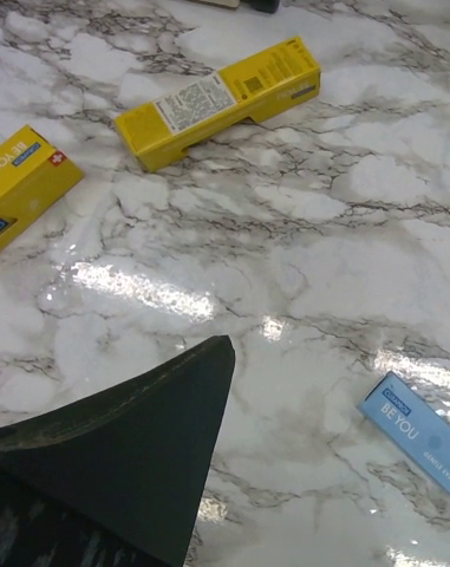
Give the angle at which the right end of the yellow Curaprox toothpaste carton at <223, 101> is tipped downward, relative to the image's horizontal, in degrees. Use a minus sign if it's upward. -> -26
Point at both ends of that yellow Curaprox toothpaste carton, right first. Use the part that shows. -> <315, 58> and <128, 147>
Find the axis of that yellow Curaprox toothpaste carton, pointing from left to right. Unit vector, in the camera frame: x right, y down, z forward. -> (0.86, -0.52, -0.05)
